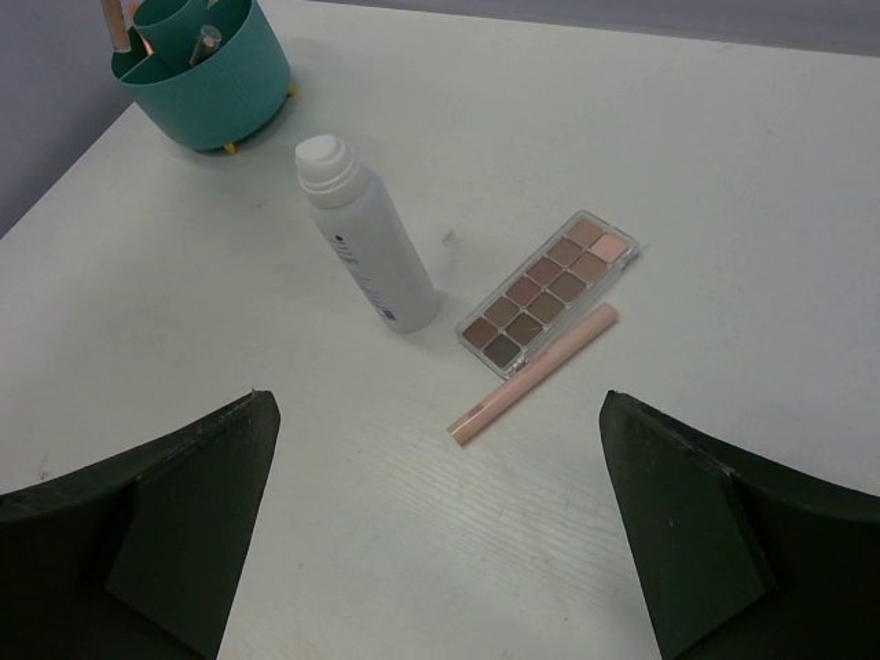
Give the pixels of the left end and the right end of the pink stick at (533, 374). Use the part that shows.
(454, 438) and (614, 308)
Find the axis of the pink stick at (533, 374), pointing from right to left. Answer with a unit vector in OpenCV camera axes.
(-0.78, 0.61, -0.13)
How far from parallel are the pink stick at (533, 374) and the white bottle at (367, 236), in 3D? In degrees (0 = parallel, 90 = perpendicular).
90 deg.
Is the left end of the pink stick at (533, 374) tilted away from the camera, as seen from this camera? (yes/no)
No.
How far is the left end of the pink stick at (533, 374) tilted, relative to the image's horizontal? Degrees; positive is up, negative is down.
-39
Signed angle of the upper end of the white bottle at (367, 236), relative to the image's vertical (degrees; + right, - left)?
-30
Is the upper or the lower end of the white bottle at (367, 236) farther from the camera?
The lower end.
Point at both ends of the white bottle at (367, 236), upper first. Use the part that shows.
(310, 137) and (420, 328)
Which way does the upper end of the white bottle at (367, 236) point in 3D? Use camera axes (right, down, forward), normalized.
(-0.27, -0.51, -0.81)
